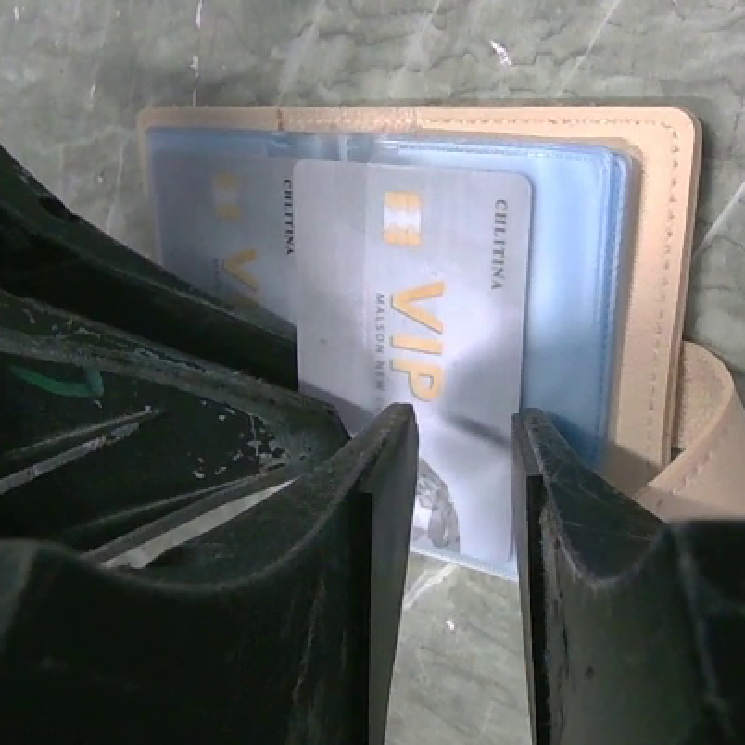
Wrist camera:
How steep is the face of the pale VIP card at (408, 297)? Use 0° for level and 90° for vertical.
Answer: 2 degrees
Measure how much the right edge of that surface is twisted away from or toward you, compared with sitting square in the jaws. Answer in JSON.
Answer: {"direction": "toward", "degrees": 30}
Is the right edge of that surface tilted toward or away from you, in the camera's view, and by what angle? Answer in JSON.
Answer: {"direction": "toward", "degrees": 37}
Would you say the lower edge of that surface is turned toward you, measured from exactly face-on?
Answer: no
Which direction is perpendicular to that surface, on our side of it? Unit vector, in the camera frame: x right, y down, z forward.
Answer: x=-0.63, y=0.23, z=-0.74
